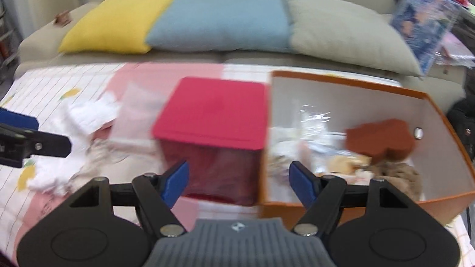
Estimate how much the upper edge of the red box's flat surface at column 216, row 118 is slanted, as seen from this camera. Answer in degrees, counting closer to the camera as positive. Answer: -47
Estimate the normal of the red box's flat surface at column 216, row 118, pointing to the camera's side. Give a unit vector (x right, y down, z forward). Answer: (0.01, -0.69, -0.72)
